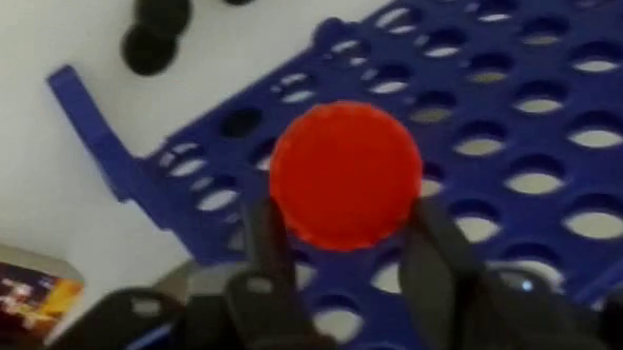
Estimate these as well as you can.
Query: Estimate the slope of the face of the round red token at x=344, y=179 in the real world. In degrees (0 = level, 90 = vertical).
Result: 45°.
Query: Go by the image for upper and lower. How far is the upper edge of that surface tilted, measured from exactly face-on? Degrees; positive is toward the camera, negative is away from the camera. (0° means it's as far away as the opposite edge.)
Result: 6
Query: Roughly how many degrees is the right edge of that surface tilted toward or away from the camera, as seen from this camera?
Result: 4° away.
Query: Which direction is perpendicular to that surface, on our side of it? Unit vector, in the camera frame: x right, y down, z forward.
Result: x=0.03, y=0.09, z=-1.00
